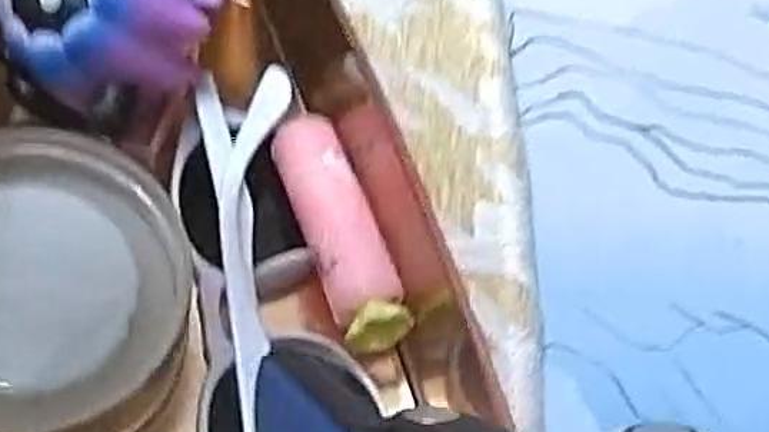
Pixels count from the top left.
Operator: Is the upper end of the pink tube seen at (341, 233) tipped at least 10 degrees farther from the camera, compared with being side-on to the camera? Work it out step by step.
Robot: Ends: upper (294, 117); lower (386, 349)
Axis, lower to upper (right, down, forward): (-0.35, -0.82, 0.46)
Result: Yes
